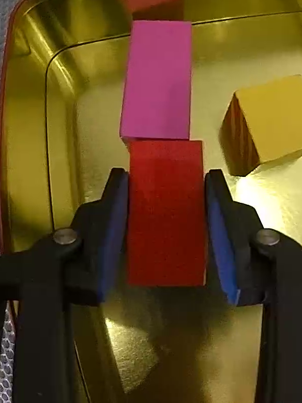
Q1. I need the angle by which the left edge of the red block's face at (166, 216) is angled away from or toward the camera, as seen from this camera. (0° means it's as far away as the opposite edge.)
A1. 4° away from the camera.

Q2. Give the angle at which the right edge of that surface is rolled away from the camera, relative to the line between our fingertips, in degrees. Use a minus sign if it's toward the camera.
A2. -5

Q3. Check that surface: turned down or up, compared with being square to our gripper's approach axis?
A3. Up.

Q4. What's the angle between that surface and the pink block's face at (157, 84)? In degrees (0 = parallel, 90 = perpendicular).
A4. 1°.

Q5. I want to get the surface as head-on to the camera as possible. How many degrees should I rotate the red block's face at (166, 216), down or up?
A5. 0°.

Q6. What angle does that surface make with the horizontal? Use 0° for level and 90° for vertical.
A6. 1°.

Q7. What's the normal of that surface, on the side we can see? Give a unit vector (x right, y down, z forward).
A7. x=-0.11, y=-0.05, z=-0.99

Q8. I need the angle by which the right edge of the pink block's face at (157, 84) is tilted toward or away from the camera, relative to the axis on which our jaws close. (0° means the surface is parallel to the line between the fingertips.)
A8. 4° toward the camera.

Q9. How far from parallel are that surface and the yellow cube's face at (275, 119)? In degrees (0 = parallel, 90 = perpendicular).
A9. 3°.

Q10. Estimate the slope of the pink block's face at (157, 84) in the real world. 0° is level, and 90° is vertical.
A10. 1°.

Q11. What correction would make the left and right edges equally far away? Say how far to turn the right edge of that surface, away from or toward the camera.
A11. Turn it 5° away from the camera.

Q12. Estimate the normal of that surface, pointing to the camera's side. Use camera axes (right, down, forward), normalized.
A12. x=-0.10, y=-0.06, z=-0.99

